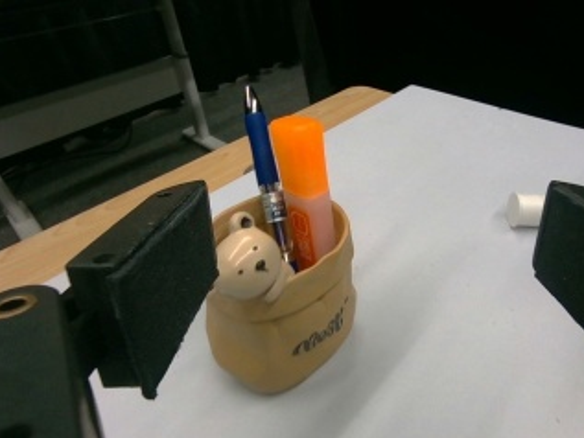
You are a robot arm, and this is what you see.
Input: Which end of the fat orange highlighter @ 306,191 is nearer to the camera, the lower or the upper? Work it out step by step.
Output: Ends: upper 292,115; lower 320,266
Axis, lower to upper (right, down, forward): x=-0.18, y=-0.90, z=-0.40
Result: Upper.
